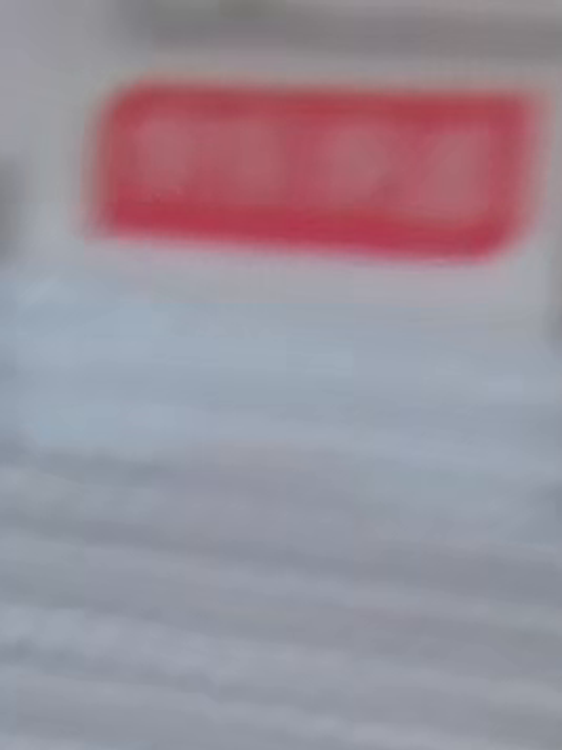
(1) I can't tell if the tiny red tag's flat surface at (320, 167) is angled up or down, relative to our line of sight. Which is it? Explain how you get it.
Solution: Normal (right, down, forward): x=-0.45, y=-0.19, z=-0.87
Result: Up.
